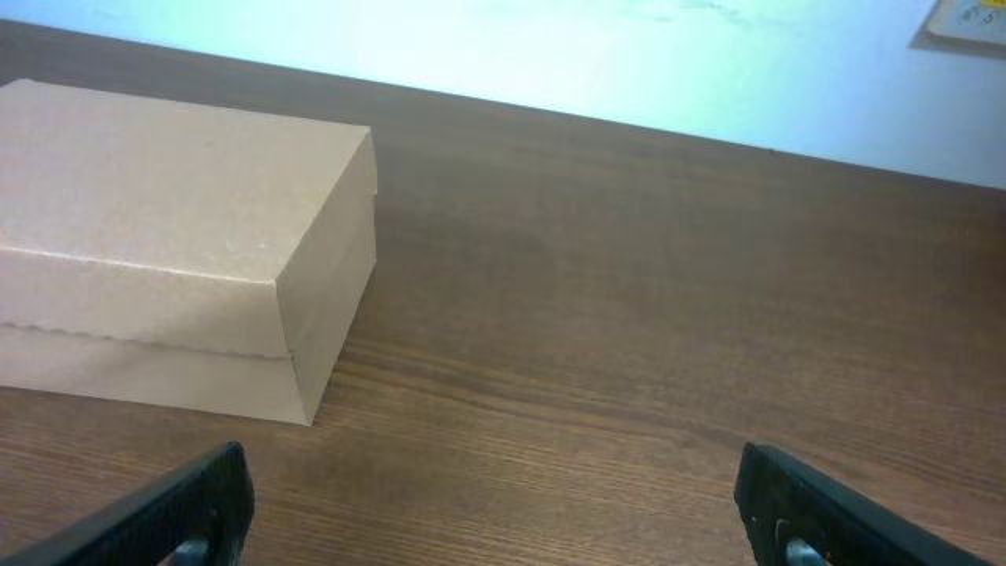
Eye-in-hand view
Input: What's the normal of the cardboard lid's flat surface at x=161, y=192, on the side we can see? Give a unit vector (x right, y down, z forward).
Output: (0.12, -0.72, -0.69)
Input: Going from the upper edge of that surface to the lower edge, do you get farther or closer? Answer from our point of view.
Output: Closer.
